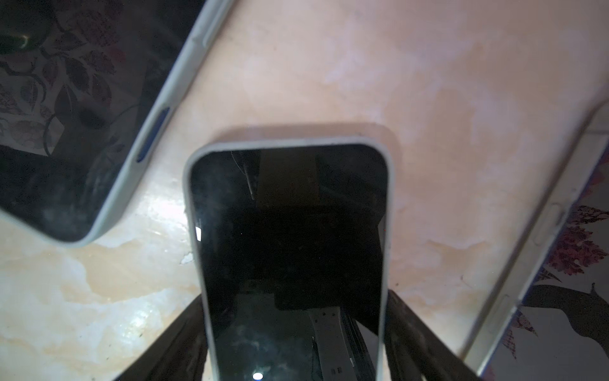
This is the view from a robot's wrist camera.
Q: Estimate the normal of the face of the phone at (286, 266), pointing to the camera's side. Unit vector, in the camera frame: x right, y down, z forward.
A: x=0.06, y=0.21, z=-0.98
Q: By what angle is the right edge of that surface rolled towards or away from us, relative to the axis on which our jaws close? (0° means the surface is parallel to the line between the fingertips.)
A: 1 degree away from us
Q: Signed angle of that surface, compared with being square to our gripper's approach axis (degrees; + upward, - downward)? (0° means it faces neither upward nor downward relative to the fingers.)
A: 17
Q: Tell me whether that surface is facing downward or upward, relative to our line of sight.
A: Downward
